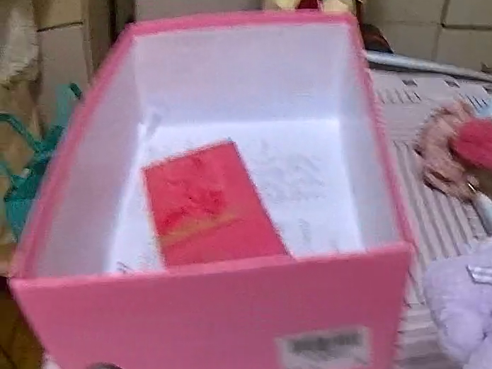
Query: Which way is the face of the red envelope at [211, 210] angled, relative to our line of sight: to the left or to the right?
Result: left
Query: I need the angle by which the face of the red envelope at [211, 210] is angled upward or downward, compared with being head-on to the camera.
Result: 50 degrees up
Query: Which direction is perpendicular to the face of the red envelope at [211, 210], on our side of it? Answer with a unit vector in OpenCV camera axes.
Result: x=-0.10, y=-0.79, z=-0.61
